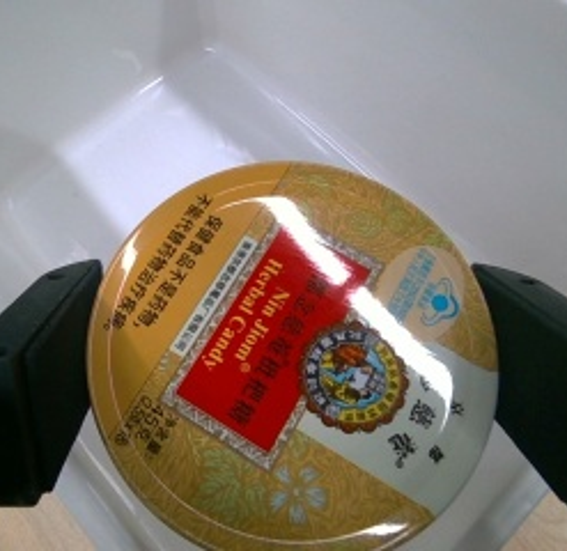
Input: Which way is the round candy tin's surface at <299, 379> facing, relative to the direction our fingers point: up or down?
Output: Up
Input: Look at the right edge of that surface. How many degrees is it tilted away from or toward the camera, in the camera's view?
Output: 5 degrees away from the camera
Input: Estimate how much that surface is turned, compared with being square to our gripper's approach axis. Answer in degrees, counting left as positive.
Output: 2
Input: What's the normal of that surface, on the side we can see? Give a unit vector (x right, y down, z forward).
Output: (0.06, -0.23, -0.97)
